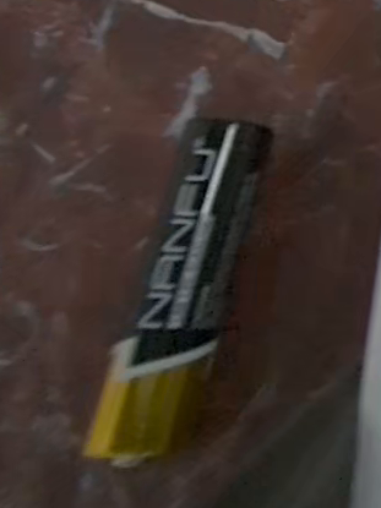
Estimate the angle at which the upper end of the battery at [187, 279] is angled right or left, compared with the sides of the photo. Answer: 17° right.
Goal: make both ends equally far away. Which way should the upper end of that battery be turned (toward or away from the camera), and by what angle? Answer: Turn it 1° away from the camera.
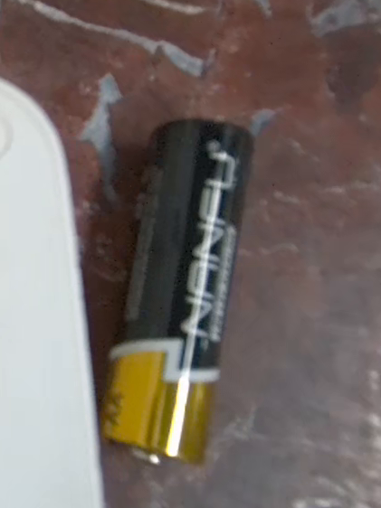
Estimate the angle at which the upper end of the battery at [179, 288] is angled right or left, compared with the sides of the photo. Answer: 9° right.
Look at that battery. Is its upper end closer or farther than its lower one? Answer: Farther.
